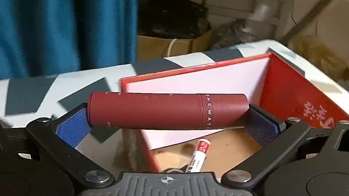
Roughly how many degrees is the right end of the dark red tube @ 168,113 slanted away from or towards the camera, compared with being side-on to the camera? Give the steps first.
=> Ends: right 249,113; left 86,108
Axis, left to right (right, down, forward): x=1.00, y=0.03, z=0.06
Result: 2 degrees away from the camera.
